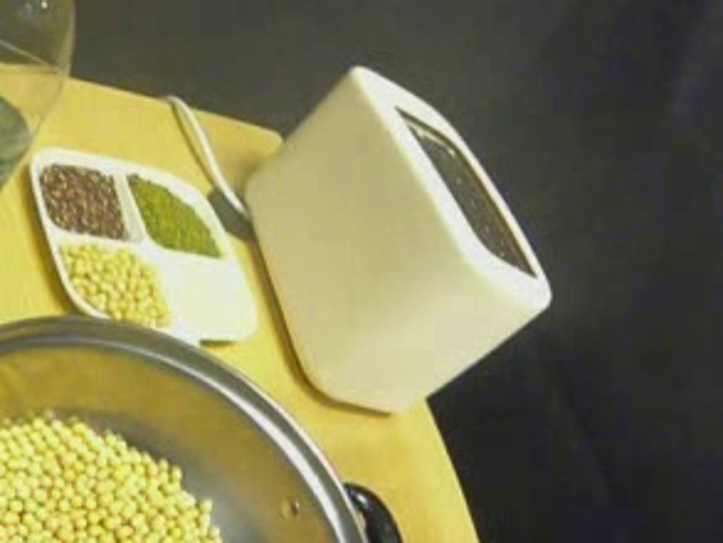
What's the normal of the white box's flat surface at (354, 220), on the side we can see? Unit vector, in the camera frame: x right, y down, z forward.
(-0.66, -0.13, -0.74)
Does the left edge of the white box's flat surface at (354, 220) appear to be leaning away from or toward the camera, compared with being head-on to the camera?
away from the camera
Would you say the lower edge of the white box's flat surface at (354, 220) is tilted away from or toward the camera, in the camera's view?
toward the camera
